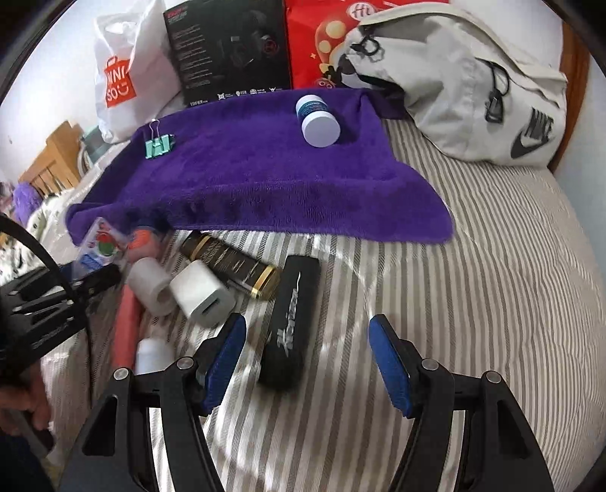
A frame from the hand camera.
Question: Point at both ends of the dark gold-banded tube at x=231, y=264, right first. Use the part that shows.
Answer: x=277, y=291 and x=186, y=235

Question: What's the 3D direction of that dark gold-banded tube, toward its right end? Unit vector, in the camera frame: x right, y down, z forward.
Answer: x=0.85, y=0.40, z=-0.34

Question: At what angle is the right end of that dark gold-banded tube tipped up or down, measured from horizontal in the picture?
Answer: down by 32°

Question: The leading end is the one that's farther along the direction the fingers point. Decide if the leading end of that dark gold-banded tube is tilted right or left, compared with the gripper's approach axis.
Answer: left

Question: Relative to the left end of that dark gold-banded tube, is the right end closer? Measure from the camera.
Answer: yes

